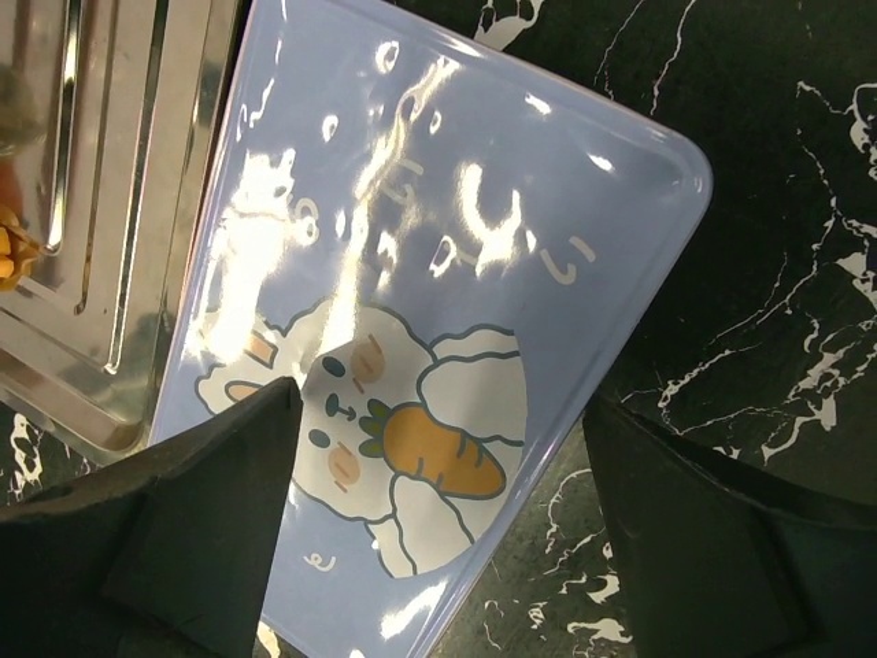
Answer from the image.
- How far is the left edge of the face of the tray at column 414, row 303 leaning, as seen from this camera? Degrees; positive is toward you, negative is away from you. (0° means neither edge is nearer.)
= -25
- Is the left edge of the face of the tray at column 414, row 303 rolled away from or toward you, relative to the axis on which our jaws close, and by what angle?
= 21 deg away from me
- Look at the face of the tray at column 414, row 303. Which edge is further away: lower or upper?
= The lower edge
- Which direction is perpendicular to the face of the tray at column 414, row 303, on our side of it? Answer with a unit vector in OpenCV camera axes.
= [-0.37, 0.25, -0.89]
